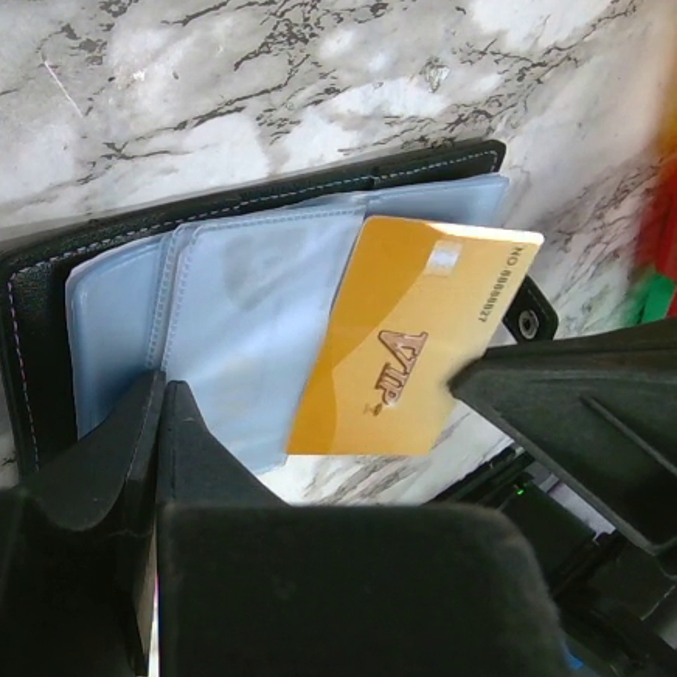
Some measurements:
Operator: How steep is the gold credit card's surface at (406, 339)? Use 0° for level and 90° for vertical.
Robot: 24°
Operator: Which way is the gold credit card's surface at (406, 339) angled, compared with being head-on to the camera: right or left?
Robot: right
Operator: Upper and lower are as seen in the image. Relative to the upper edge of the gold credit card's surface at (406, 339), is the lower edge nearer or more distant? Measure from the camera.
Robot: more distant
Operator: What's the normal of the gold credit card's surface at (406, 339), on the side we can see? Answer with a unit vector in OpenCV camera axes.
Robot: [0.36, 0.57, -0.74]
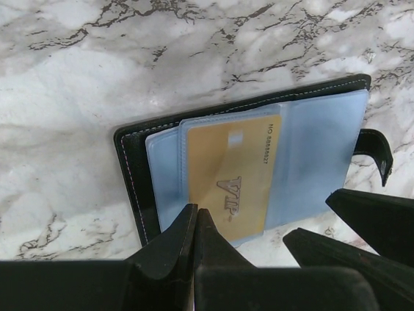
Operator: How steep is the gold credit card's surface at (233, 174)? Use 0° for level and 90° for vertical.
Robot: 2°
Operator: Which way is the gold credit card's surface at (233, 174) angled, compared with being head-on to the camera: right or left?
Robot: right
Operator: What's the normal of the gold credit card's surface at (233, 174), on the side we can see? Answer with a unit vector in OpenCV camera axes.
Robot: [0.38, 0.44, -0.81]
